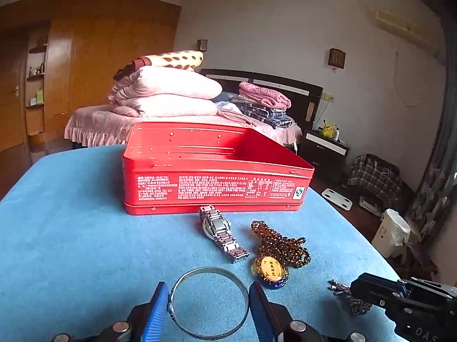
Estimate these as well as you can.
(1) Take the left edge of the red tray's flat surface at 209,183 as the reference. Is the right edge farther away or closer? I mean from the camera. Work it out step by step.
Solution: Normal (right, down, forward): (0.32, 0.39, -0.86)
Result: farther away
